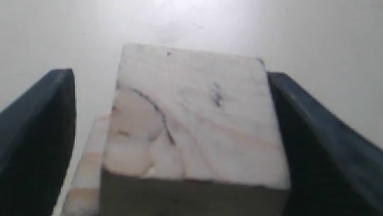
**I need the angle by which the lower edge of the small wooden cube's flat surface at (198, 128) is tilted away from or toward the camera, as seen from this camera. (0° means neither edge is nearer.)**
37 degrees toward

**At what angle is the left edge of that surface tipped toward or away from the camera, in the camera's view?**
10 degrees toward

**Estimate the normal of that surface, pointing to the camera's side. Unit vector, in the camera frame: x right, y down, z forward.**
(0.13, -0.63, -0.76)

